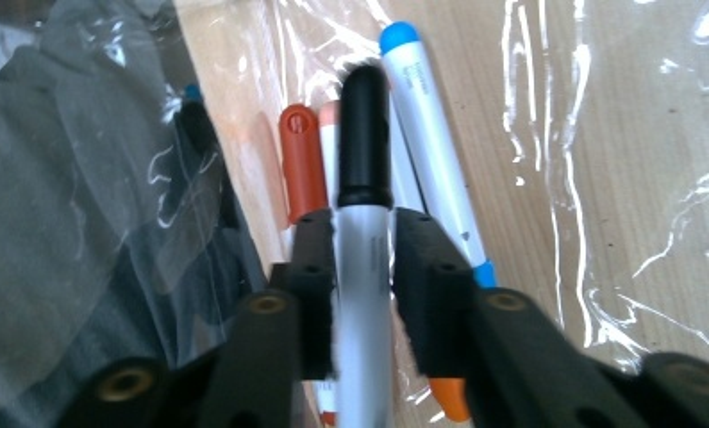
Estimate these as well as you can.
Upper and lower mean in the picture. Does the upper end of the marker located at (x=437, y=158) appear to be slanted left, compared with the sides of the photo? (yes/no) yes
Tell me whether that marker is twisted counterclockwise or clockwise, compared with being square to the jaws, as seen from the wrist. counterclockwise
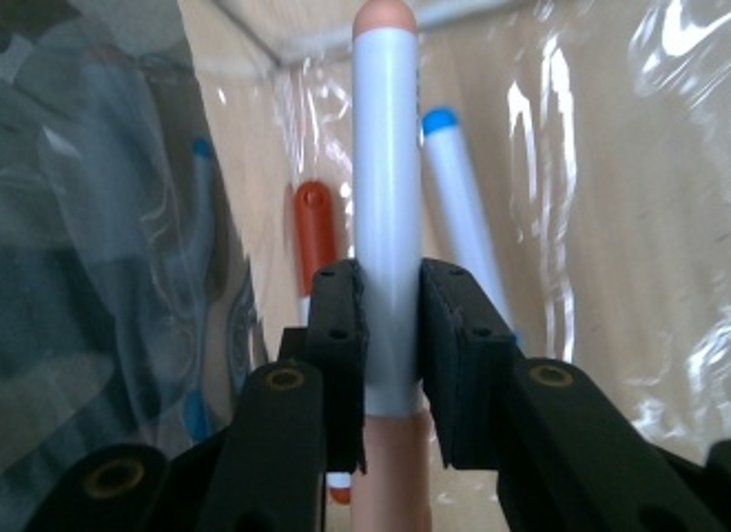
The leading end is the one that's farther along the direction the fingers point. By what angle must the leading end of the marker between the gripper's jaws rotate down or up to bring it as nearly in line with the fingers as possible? turn it down by 69°
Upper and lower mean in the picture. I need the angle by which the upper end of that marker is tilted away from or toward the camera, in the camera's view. away by 3°
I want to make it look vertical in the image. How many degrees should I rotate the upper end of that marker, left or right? turn it right by 2°
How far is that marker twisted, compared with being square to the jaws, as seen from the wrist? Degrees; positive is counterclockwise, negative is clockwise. 2
